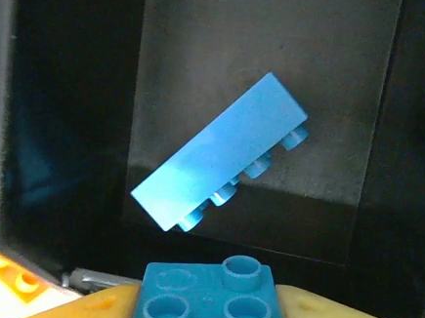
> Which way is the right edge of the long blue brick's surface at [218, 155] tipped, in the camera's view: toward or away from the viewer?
toward
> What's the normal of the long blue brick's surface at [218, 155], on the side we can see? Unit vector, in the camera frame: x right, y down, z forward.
[-0.17, 0.13, -0.98]
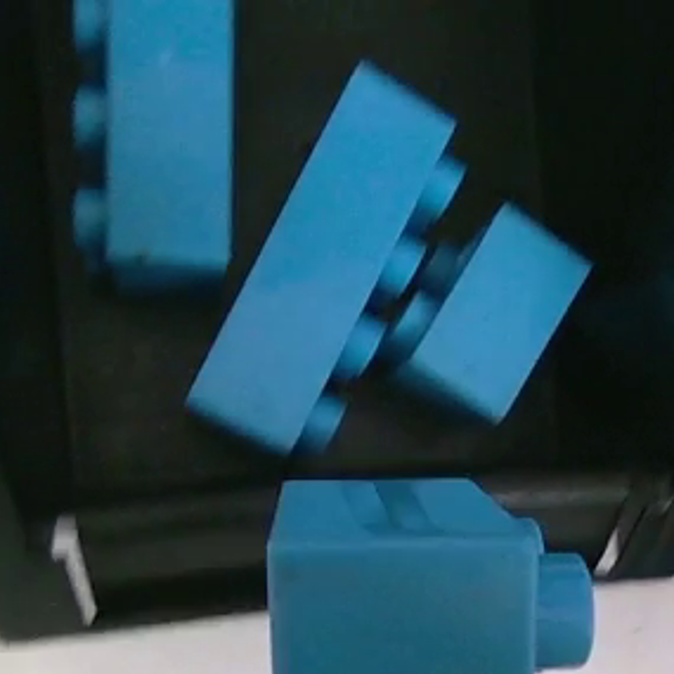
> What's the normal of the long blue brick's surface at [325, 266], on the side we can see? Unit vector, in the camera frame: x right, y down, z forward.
[0.16, -0.18, -0.97]
